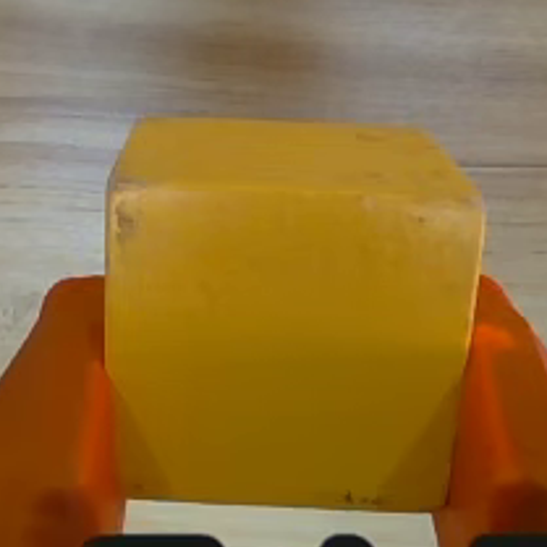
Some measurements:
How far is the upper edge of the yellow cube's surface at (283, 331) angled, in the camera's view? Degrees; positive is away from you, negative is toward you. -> -24
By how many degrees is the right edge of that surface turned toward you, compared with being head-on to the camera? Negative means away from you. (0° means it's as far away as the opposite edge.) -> -2
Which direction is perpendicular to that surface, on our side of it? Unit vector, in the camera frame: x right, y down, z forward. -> (0.03, 0.35, -0.94)
